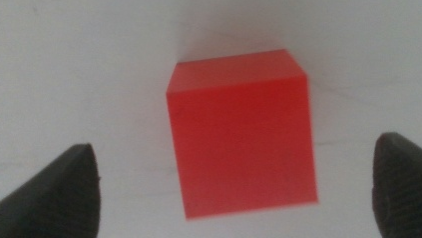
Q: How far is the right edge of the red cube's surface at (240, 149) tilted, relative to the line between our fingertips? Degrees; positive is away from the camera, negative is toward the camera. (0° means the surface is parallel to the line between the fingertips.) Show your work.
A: Normal (right, down, forward): x=-0.01, y=0.25, z=-0.97
Line between the fingertips: x=1.00, y=-0.04, z=-0.05
Result: 2
